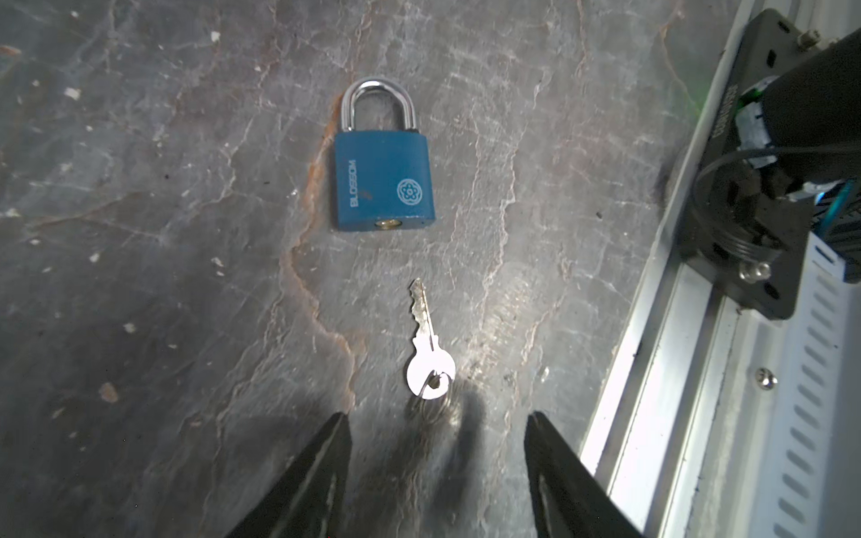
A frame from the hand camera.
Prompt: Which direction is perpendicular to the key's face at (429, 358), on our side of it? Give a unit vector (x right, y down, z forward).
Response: (0.24, -0.21, -0.95)

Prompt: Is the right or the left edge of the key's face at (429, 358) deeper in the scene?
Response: Right.

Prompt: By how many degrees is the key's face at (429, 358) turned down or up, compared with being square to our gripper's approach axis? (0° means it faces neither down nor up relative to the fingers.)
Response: Up by 41°.

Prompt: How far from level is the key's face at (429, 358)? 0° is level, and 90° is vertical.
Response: 3°.

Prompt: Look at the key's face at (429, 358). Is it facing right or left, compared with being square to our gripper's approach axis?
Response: Right.

